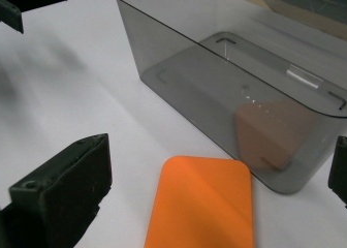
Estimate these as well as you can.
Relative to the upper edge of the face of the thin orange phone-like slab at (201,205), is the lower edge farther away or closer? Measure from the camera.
closer
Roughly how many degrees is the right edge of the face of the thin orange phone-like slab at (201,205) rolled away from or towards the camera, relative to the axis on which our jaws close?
2 deg towards
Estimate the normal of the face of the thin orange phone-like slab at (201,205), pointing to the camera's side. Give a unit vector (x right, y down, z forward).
(-0.11, -0.64, -0.76)
